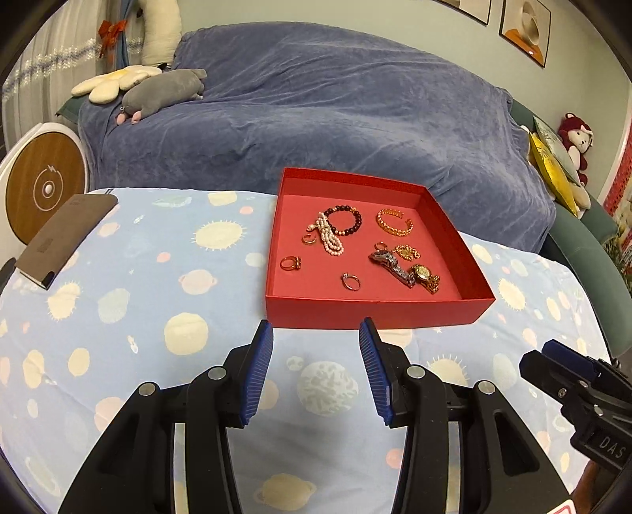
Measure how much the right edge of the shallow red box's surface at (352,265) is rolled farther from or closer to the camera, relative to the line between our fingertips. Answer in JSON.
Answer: {"direction": "farther", "degrees": 7}
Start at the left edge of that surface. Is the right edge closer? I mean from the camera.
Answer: No.
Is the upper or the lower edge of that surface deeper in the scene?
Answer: The upper edge.
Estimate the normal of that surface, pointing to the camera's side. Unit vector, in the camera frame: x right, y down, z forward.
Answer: [0.12, -0.70, -0.70]
